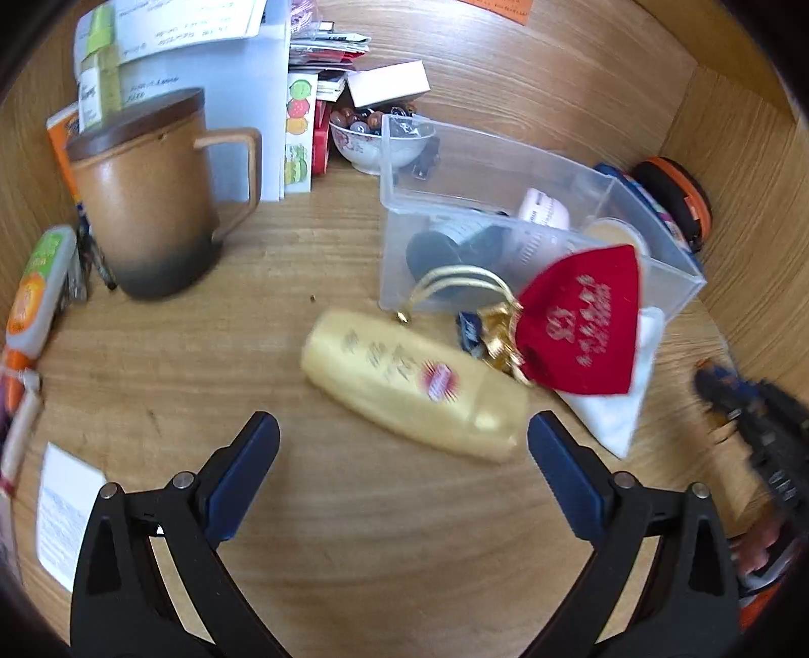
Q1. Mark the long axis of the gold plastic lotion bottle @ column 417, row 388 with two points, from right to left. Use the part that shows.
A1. column 527, row 437 and column 309, row 335

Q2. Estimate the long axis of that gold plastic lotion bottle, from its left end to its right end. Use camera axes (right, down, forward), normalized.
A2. [0.90, 0.42, -0.10]

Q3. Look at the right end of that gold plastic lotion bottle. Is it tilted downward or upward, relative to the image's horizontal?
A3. Down

